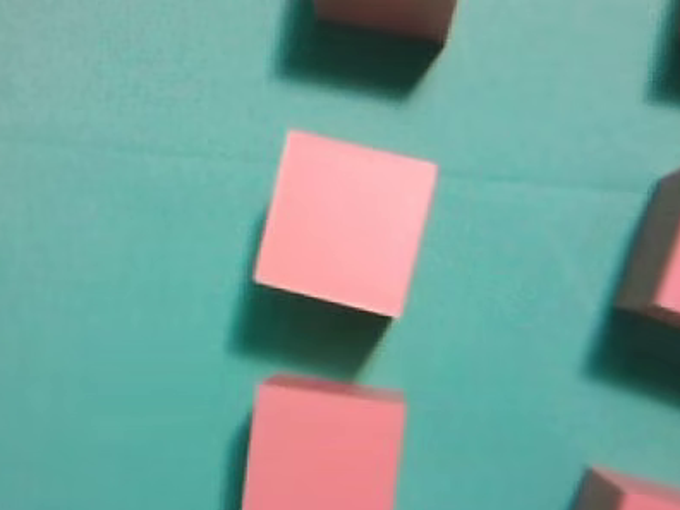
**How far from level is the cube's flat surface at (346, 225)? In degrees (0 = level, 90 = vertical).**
1 degree

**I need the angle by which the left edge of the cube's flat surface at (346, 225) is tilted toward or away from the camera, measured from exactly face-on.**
away by 1 degree

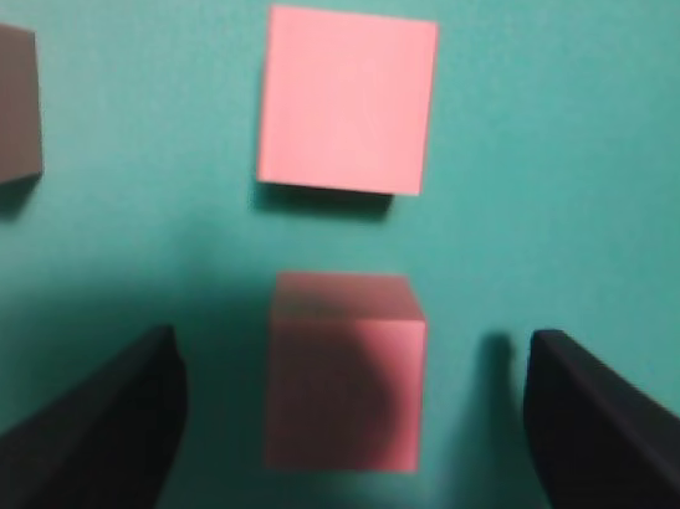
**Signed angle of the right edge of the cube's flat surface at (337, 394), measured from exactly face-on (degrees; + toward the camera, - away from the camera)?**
-3

